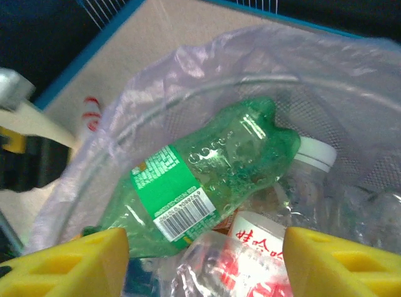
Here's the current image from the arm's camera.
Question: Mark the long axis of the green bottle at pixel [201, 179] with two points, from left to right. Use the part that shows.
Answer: [111, 243] and [285, 117]

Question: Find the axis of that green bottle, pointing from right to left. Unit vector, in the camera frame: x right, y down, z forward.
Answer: (-0.81, 0.56, -0.16)

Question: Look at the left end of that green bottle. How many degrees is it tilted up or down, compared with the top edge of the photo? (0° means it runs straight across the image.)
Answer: 36 degrees down

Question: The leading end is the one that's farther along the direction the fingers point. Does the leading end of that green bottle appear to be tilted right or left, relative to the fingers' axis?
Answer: right

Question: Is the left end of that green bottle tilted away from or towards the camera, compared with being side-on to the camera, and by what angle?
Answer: 6 degrees towards

